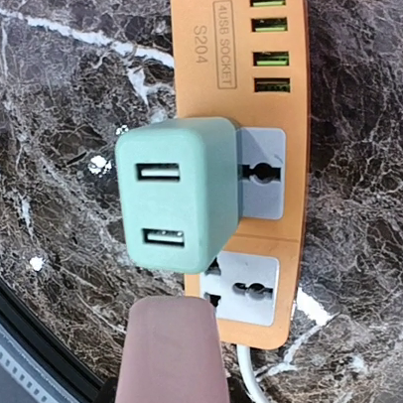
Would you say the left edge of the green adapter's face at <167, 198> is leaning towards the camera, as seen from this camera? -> no
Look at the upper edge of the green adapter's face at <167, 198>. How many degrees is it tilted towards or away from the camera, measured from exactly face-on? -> 17 degrees towards
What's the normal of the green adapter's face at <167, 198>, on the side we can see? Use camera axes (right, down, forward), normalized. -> x=-0.31, y=0.28, z=-0.91
